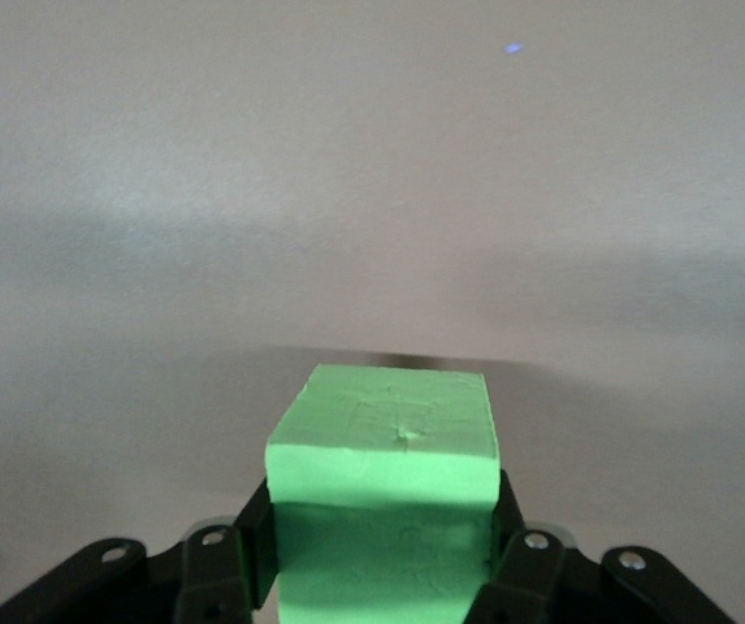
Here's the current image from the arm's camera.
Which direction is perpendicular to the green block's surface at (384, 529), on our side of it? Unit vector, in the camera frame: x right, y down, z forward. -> x=-0.12, y=0.22, z=-0.97
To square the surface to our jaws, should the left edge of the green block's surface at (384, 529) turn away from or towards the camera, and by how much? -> turn it towards the camera by 2°
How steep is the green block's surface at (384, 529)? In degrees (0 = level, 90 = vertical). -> 5°
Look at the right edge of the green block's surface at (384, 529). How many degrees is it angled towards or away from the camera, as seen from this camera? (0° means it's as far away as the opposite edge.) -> towards the camera by 7°
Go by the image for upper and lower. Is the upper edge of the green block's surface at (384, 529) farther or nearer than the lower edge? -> nearer
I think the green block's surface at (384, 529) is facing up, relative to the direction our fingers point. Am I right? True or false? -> false
